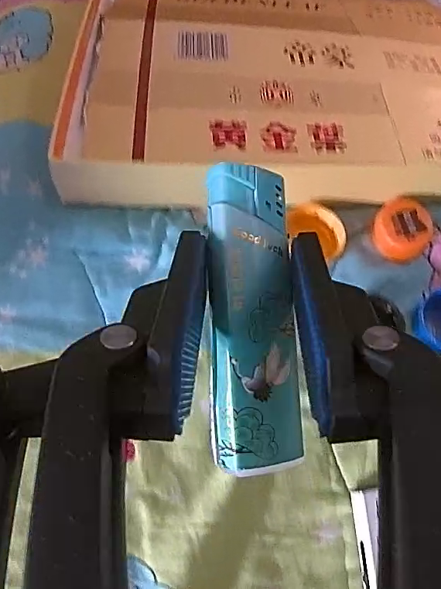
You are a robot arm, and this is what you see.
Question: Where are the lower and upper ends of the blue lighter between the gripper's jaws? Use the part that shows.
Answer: (256, 475) and (245, 162)

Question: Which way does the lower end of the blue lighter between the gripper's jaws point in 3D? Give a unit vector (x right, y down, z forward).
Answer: x=0.01, y=0.98, z=-0.18

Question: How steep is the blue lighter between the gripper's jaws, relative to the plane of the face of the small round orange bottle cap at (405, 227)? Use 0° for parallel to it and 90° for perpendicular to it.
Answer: 9 degrees

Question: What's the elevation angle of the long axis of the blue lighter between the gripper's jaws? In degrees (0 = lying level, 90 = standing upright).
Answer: 13 degrees

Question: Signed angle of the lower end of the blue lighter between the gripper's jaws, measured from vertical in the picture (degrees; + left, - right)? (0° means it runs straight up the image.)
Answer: -2

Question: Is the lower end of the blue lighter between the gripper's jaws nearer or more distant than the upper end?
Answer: Nearer

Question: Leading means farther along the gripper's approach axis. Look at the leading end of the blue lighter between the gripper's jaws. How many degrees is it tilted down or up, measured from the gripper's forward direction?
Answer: 44 degrees up

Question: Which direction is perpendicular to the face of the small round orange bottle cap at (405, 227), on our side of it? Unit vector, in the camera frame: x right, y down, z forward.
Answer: x=0.04, y=-0.33, z=-0.94

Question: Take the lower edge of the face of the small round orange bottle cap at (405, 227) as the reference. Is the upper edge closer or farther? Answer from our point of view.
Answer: Farther

